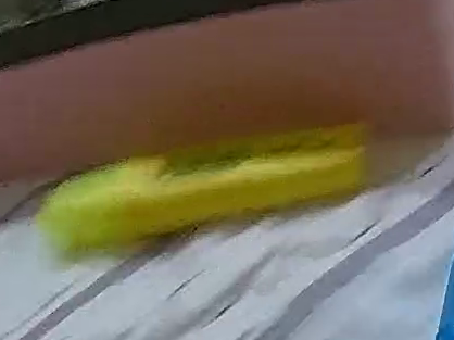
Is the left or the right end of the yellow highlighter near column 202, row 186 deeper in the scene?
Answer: the left end
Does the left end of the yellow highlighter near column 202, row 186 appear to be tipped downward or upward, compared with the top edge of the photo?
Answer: downward
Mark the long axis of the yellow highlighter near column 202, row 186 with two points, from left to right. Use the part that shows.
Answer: column 40, row 227 and column 368, row 152
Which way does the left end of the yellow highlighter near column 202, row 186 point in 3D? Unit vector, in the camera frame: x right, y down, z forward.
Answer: (-0.93, 0.19, 0.31)
